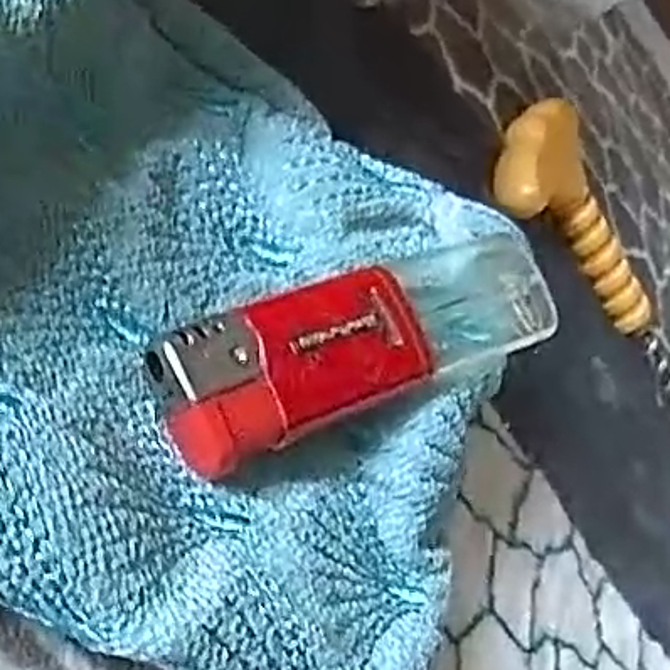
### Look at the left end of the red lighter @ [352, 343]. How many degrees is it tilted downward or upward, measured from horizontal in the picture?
down by 20 degrees

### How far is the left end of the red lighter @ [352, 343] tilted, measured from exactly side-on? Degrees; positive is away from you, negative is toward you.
-47

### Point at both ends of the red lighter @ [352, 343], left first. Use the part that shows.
[164, 419] and [544, 278]

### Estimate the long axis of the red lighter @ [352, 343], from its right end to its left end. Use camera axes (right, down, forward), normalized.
x=-0.67, y=0.25, z=-0.70

